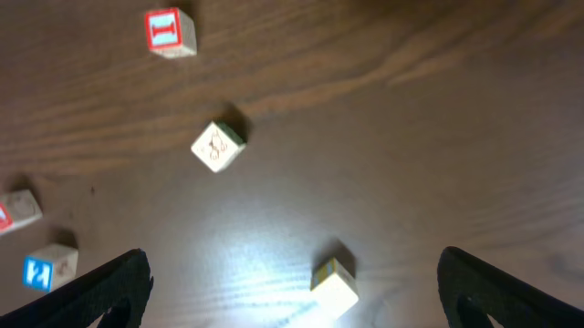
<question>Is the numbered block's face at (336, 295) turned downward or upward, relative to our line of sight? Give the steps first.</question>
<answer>Normal (right, down, forward): (-0.09, 0.13, -0.99)
Result: down</answer>
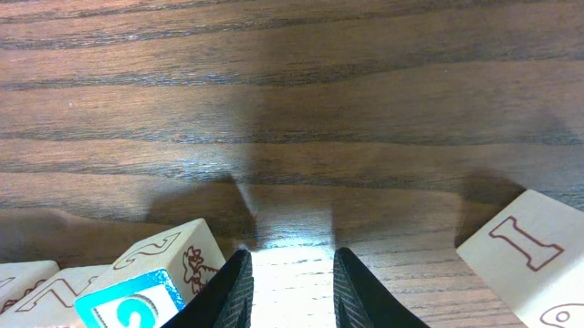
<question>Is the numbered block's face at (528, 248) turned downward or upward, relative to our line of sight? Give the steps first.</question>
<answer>Normal (right, down, forward): (-0.73, -0.66, -0.15)
Result: up</answer>
